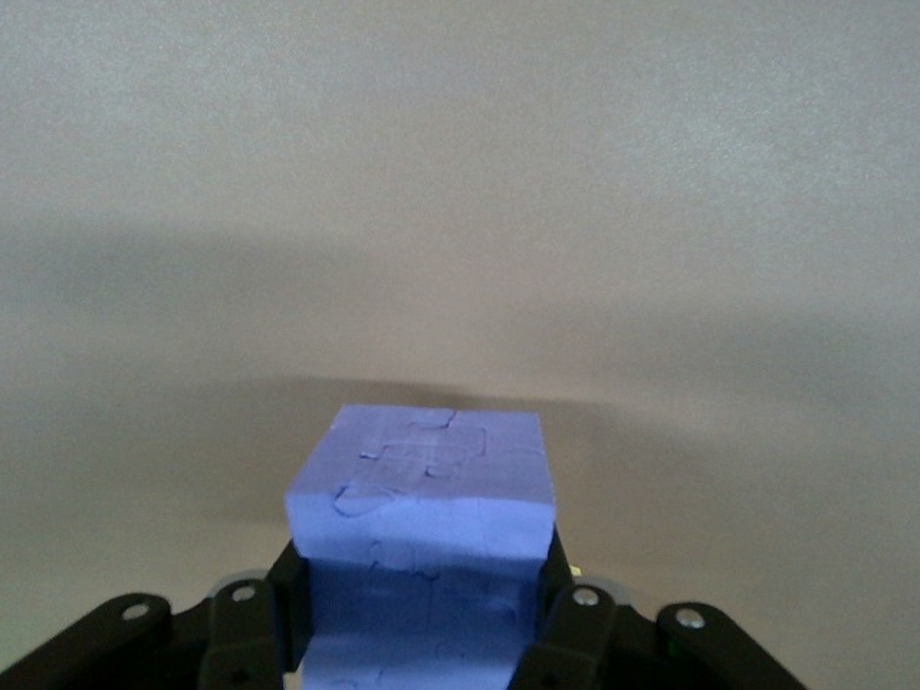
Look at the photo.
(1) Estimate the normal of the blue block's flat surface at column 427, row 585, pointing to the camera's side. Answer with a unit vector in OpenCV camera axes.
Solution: x=-0.05, y=0.22, z=-0.97
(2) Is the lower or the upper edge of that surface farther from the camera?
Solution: Lower
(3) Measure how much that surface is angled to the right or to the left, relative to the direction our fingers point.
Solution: 3 degrees left
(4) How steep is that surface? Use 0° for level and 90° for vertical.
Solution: 3 degrees
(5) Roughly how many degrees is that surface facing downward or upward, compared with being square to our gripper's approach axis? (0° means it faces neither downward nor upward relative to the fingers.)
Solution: 8 degrees down
